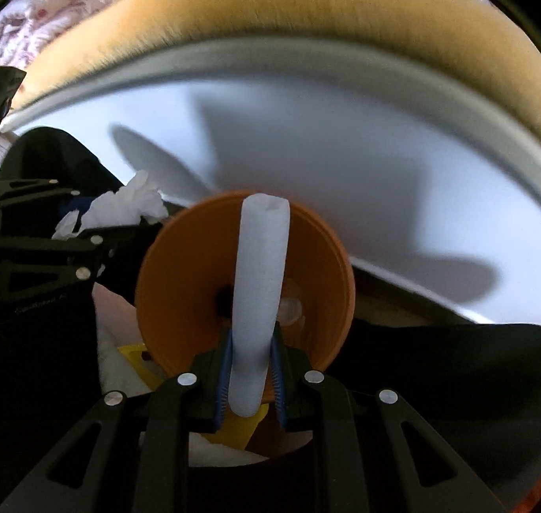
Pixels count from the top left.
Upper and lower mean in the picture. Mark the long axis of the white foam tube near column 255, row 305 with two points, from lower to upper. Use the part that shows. column 240, row 416 and column 270, row 194
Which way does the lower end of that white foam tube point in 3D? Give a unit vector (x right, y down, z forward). x=-0.13, y=0.95, z=0.27
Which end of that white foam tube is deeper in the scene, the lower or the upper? the lower end
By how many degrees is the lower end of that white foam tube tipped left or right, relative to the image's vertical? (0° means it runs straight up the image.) left by 8°
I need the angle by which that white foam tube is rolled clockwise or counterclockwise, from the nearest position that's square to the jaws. clockwise by 6°
